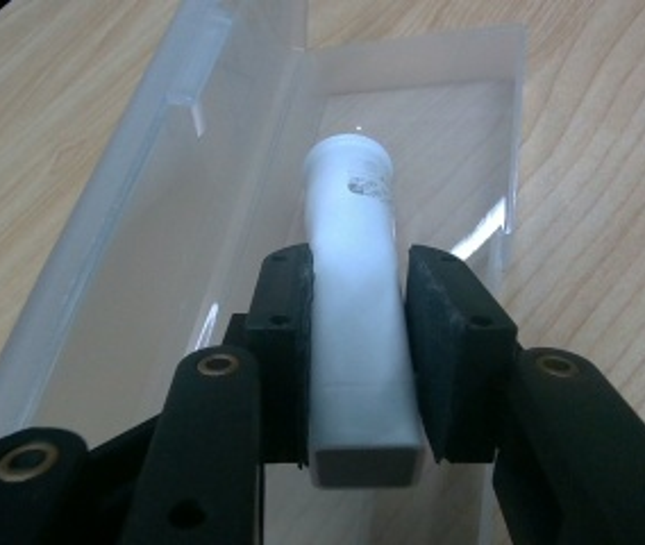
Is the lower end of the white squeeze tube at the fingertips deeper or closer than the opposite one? Closer
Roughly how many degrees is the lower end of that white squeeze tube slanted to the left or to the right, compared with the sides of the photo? 3 degrees right
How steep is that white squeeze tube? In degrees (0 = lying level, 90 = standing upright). 1 degree
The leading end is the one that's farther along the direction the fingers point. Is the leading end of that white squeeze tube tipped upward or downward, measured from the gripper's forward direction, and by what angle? 41 degrees up
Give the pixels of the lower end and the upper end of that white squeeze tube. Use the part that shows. [367, 486] and [347, 134]
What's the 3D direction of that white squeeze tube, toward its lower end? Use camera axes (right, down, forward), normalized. [0.02, 0.86, -0.51]
